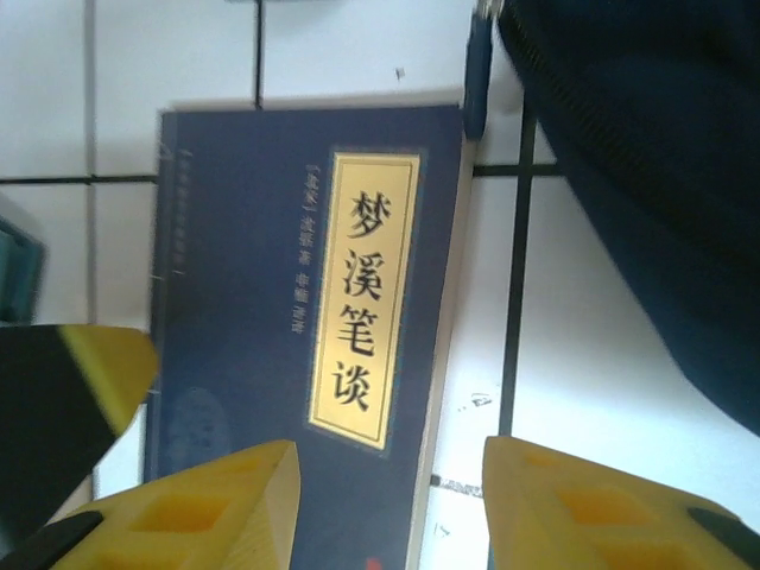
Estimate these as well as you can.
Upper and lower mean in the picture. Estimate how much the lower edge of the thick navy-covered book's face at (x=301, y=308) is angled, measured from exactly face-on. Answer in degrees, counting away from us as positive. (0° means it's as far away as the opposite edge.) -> 6
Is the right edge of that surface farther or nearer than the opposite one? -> Nearer
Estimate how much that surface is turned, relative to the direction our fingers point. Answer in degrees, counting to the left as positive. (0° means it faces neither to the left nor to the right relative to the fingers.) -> 27
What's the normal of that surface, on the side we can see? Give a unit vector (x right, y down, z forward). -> x=-0.44, y=0.05, z=-0.90
